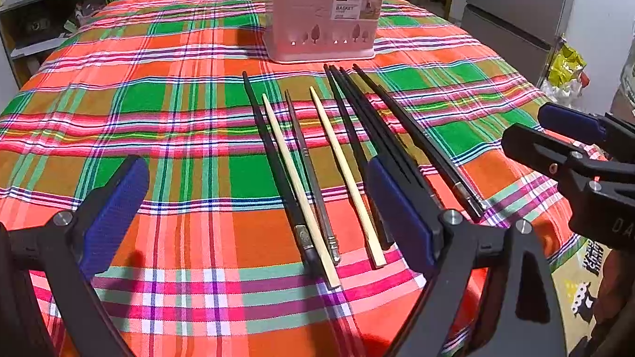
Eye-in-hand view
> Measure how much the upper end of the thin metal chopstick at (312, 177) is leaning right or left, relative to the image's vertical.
left by 17 degrees
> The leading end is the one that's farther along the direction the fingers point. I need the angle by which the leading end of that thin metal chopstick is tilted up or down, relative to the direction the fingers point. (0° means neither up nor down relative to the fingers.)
up by 16 degrees
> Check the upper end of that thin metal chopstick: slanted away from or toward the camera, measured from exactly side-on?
away
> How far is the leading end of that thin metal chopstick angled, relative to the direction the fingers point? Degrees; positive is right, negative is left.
-6
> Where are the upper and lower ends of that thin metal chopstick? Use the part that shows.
(285, 90) and (337, 264)
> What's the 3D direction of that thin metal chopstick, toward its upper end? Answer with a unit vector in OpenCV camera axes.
(-0.25, -0.77, 0.58)
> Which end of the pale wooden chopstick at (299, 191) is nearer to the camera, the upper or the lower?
lower
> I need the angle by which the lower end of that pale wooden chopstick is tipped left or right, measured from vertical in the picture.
right by 21 degrees
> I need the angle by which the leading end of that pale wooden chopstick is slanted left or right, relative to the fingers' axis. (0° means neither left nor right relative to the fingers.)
left by 11 degrees
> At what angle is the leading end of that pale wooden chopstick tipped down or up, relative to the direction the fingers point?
up by 15 degrees
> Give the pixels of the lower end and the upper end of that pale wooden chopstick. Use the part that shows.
(336, 287) and (262, 94)
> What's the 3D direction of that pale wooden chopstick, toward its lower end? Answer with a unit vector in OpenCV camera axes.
(0.34, 0.75, -0.56)
